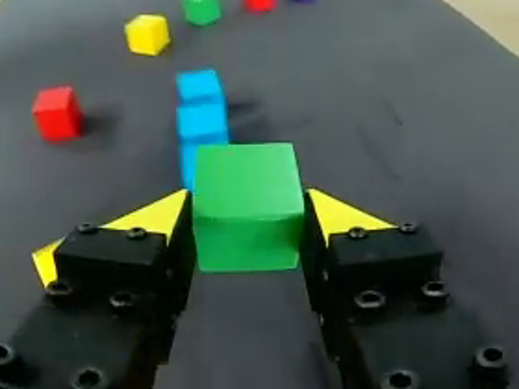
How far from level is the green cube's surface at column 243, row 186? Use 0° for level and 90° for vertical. 2 degrees
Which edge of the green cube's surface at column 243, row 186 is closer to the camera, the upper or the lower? Lower
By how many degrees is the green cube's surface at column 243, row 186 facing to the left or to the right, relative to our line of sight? Left by 3 degrees
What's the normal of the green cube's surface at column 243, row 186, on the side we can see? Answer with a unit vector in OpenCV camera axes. x=-0.01, y=-0.62, z=-0.78
